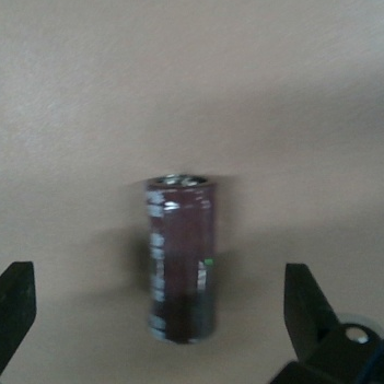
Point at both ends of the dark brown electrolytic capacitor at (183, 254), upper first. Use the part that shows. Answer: (183, 174) and (183, 342)
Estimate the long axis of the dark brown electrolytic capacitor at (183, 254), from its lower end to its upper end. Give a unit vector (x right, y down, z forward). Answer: x=0.00, y=-0.98, z=-0.20
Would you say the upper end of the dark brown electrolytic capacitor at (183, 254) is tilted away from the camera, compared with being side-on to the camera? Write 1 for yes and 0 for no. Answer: 0
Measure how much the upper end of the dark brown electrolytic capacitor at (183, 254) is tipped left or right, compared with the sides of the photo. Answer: 0°
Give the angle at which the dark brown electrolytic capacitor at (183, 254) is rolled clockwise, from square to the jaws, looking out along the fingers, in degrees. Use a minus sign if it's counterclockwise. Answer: 1
